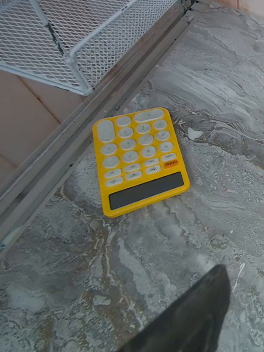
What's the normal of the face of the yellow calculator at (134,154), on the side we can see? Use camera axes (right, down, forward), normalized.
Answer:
x=-0.29, y=-0.48, z=-0.83
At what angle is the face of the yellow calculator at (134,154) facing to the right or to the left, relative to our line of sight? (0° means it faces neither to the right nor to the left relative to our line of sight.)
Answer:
19° to the left.
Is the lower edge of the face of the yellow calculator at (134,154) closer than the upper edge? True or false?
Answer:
True.
